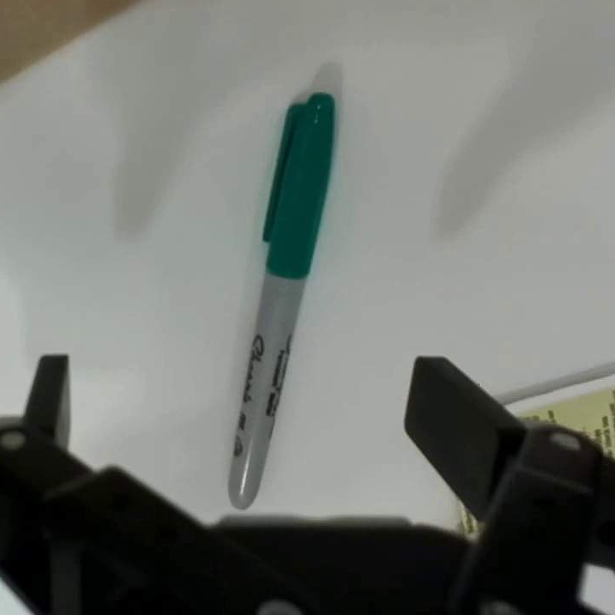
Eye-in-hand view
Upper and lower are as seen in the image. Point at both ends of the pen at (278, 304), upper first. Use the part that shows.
(317, 93) and (240, 508)
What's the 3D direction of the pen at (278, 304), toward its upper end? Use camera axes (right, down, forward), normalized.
(0.18, -0.91, -0.37)
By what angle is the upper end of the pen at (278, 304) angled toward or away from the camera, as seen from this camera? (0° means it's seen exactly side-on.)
24 deg toward the camera
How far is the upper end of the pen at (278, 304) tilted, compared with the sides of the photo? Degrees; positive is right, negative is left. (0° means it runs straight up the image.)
11
